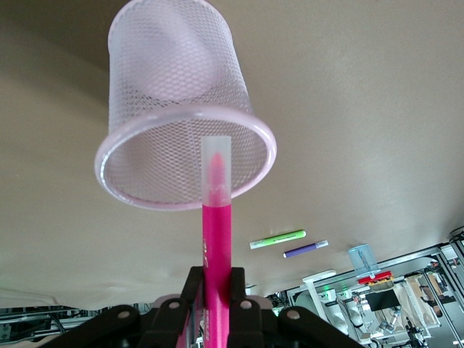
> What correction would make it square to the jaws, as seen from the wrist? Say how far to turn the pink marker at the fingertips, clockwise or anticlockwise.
Turn it anticlockwise by 2°
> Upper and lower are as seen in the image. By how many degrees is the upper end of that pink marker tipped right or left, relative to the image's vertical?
0°
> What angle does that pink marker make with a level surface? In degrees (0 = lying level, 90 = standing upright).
53°
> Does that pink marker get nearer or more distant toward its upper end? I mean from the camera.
Nearer
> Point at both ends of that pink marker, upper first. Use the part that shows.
column 217, row 136 and column 216, row 347
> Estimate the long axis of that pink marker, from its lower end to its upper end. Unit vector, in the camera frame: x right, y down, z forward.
x=0.01, y=-1.00, z=-0.09
